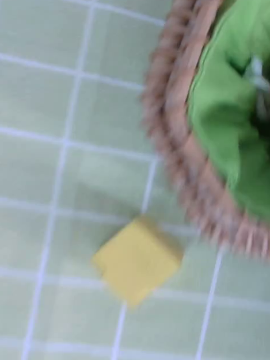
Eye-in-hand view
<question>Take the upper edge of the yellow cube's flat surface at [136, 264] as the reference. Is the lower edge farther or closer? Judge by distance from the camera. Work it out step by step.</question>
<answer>Normal (right, down, forward): (-0.12, 0.12, -0.98)
Result: farther</answer>
